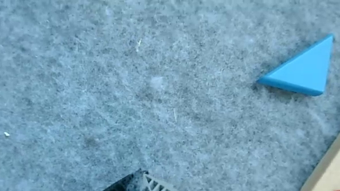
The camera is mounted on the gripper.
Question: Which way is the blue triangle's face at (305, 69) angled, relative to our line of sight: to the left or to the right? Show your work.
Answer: Normal (right, down, forward): [0.13, -0.21, -0.97]
Result: To the right.

